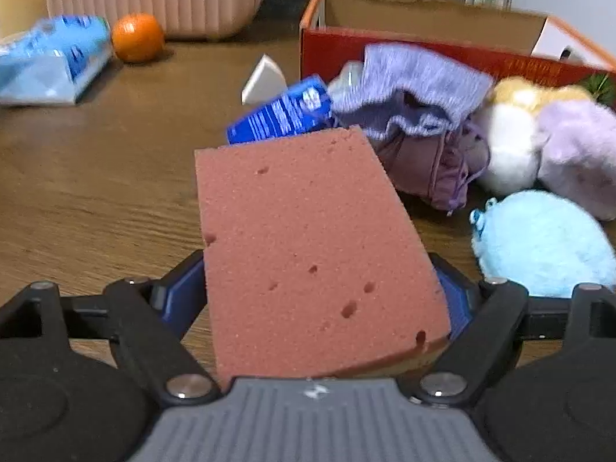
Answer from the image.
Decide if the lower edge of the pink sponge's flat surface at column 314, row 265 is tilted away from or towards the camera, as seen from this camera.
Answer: Towards the camera.
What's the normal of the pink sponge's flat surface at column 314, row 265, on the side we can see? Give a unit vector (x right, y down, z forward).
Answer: [-0.04, -0.58, -0.81]
